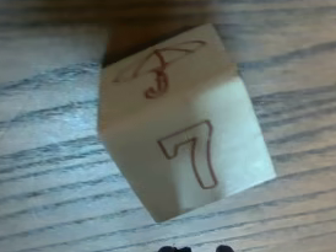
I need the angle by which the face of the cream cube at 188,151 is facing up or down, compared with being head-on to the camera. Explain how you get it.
Normal (right, down, forward): x=0.09, y=0.45, z=-0.89
Result: Down by 31 degrees.
